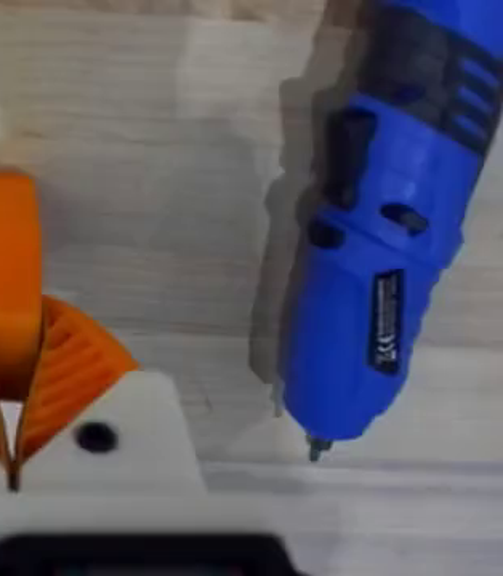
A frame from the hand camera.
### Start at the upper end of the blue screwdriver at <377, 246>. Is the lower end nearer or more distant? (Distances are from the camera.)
More distant.

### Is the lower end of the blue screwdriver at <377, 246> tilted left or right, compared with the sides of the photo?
Left.

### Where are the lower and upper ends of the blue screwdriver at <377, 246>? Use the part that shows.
<309, 459> and <456, 0>

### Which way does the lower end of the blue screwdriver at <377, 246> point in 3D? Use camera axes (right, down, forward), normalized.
(-0.17, 0.86, 0.49)

